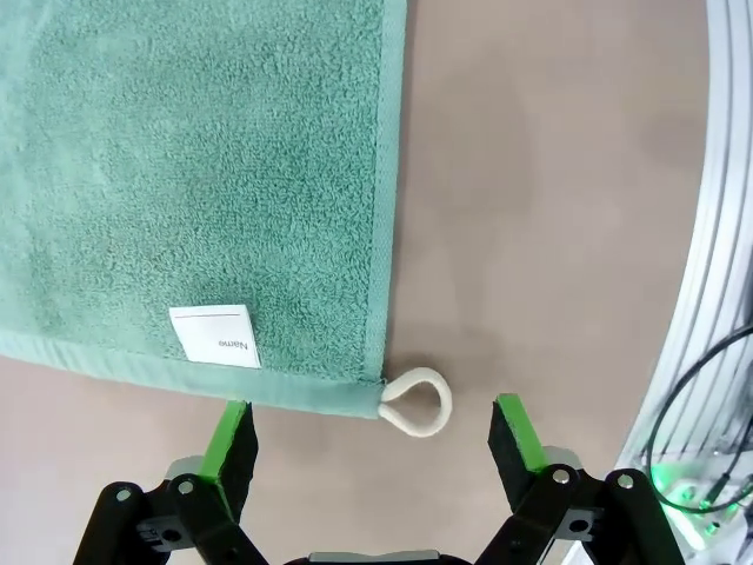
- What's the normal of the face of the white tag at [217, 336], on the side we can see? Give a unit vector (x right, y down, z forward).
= x=-0.04, y=0.33, z=-0.94
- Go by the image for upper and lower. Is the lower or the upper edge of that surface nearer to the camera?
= the upper edge
